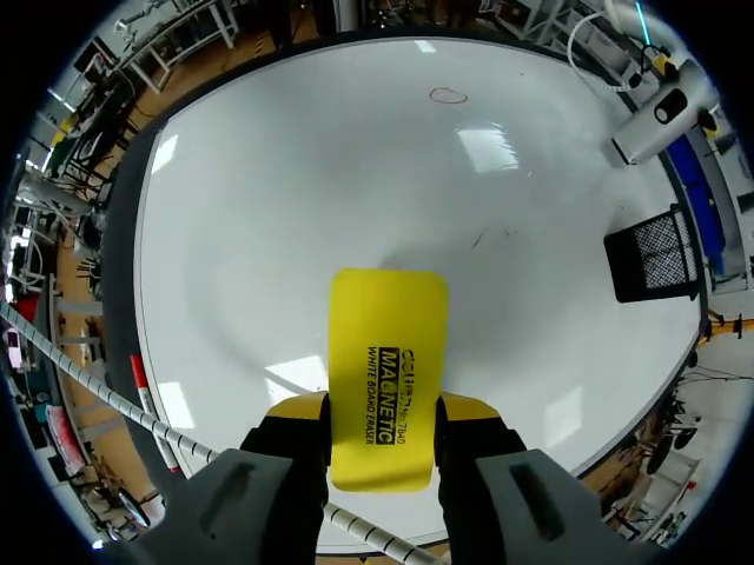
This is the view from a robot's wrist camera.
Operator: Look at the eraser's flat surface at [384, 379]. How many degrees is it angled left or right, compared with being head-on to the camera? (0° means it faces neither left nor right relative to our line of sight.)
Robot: 2 degrees right.
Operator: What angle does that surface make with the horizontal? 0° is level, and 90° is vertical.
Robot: 3 degrees.
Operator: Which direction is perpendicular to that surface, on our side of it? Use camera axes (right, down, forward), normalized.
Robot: [0.01, -0.11, -0.99]
